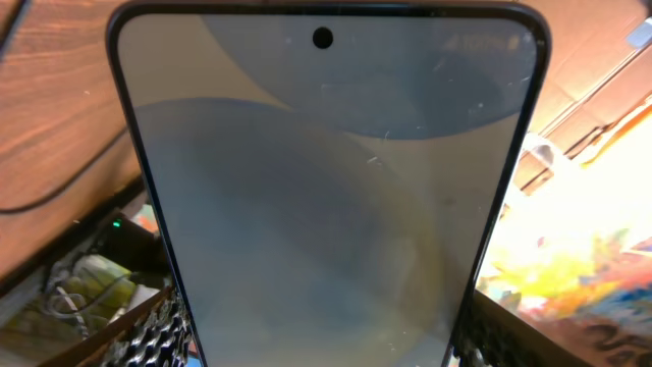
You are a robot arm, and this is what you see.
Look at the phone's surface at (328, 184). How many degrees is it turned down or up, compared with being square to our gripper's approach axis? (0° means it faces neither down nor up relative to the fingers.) down by 2°
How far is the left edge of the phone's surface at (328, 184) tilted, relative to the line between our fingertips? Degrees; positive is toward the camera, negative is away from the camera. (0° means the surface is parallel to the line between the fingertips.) -3
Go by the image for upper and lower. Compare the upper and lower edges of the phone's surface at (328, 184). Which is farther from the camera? the lower edge
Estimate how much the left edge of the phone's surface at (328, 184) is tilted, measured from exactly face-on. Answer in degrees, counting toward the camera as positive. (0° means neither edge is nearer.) -3
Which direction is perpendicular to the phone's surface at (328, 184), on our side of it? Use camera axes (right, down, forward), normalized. x=-0.05, y=0.47, z=-0.88
